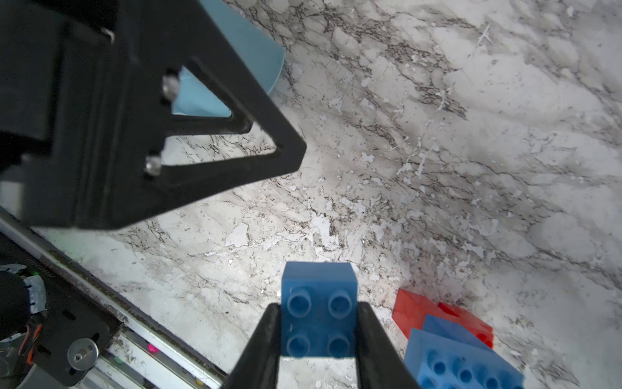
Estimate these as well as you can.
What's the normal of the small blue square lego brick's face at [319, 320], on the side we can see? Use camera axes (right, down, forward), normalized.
x=0.03, y=0.03, z=-1.00
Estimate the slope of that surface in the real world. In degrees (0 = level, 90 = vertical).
4 degrees
